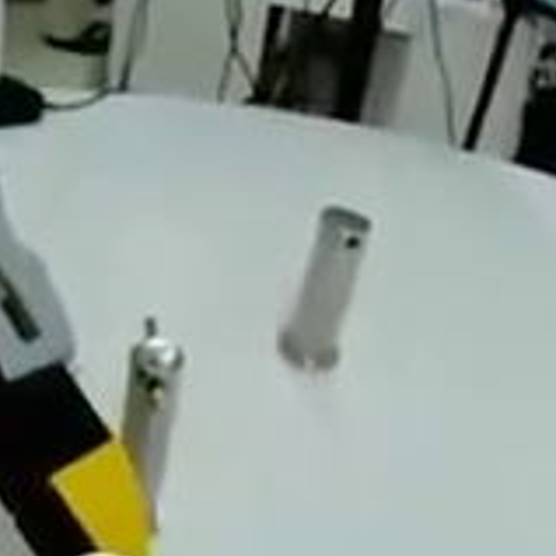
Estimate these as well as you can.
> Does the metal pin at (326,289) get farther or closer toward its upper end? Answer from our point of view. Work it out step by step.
Ends: upper (349,209); lower (302,368)
Axis, lower to upper (right, down, forward): (0.22, -0.85, -0.48)
Result: closer
